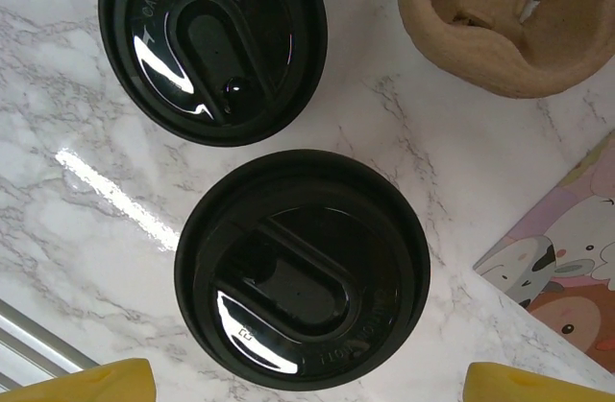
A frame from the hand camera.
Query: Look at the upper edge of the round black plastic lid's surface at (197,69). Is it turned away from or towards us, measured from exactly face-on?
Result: Towards
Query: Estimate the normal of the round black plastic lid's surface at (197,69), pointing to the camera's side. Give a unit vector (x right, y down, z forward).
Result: (0.04, 0.44, -0.90)
